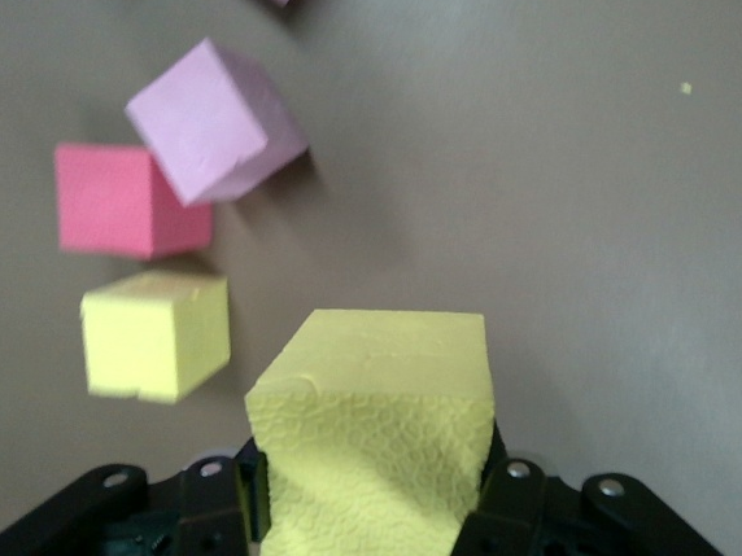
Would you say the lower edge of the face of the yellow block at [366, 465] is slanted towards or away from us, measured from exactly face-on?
Away from us
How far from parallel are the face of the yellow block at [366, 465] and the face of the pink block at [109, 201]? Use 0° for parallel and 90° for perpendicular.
3 deg
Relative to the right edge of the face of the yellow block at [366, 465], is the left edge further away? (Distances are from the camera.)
Yes
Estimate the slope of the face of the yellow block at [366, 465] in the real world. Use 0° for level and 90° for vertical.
3 deg
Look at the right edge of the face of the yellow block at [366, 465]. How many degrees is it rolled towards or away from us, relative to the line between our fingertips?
Towards us by 5 deg
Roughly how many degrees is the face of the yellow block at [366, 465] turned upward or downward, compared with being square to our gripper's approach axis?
Downward by 6 deg
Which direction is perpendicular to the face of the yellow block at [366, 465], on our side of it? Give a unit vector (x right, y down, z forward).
[-0.18, 0.24, -0.96]
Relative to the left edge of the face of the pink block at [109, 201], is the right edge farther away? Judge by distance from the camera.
No
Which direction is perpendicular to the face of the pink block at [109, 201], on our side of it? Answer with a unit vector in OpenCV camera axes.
[-0.23, 0.21, -0.95]
